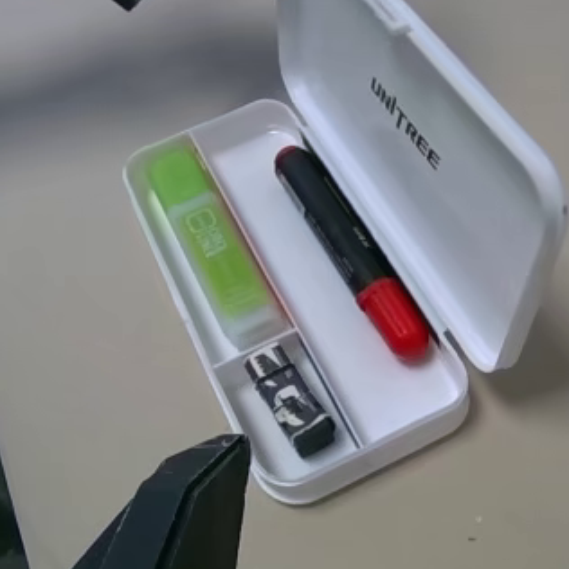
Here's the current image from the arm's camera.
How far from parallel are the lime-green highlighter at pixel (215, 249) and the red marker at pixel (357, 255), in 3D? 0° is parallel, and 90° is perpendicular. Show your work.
Ends: upper (165, 150); lower (262, 342)
Axis, lower to upper (right, down, forward): [-0.37, -0.67, 0.65]
Other ends: upper (287, 146); lower (422, 357)
Other axis, lower to upper: [-0.37, -0.67, 0.64]
Result: 0 degrees.
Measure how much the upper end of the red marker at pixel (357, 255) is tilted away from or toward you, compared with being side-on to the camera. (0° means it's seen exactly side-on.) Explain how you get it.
Ends: upper (287, 146); lower (422, 357)
Axis, lower to upper (right, down, forward): [-0.37, -0.67, 0.64]
Result: Away from me by 40 degrees.
